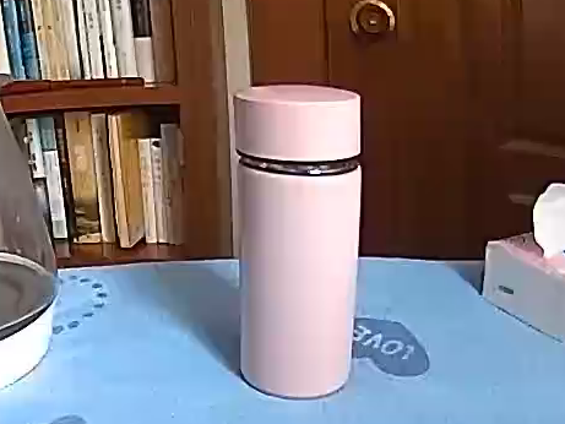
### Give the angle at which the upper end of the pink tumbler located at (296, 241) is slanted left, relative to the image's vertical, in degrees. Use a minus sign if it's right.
0

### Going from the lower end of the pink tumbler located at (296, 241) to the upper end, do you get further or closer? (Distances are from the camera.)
Closer.

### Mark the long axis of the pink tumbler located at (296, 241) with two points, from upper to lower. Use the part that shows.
(293, 85) and (293, 397)

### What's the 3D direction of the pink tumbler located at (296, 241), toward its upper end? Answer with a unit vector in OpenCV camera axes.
(0.00, -0.96, -0.28)

